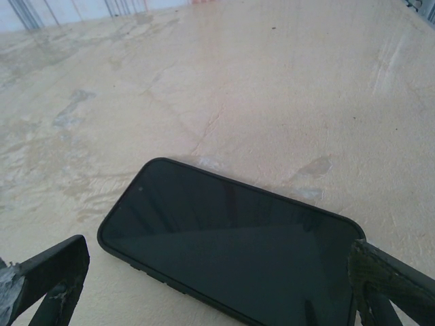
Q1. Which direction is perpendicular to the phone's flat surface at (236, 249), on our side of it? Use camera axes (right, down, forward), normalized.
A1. x=-0.14, y=-0.58, z=-0.81

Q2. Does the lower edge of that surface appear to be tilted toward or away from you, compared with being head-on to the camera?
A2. toward

